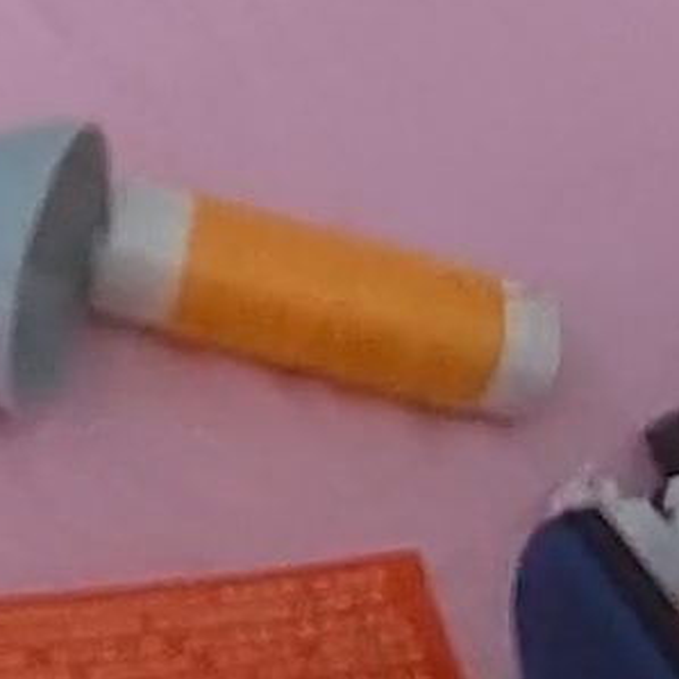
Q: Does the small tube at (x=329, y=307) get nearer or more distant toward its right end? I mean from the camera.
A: more distant
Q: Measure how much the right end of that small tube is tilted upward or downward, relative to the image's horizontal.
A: 15 degrees down
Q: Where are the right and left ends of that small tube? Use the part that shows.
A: (x=557, y=367) and (x=101, y=246)
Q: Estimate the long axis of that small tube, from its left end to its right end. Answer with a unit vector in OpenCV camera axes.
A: [0.95, 0.25, 0.19]
